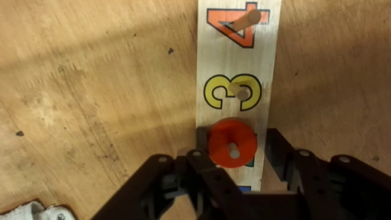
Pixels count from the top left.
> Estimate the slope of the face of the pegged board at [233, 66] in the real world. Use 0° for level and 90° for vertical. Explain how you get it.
Normal (right, down, forward): (-0.04, 0.26, -0.97)
Up: (-0.03, 0.26, -0.96)
Result: 1°
